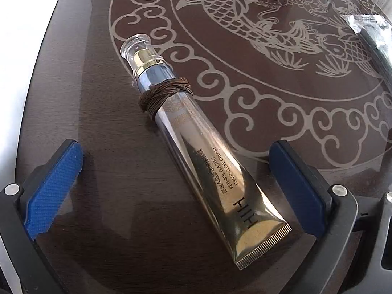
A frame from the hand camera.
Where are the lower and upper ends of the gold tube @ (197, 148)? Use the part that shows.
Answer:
(266, 254) and (130, 36)
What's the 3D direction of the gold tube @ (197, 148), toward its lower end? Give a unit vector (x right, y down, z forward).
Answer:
x=0.52, y=0.85, z=-0.12
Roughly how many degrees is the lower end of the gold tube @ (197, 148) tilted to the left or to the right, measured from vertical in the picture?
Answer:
to the right by 32°
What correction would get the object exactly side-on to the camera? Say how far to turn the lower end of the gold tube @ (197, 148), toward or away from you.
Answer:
turn it away from me by 9°
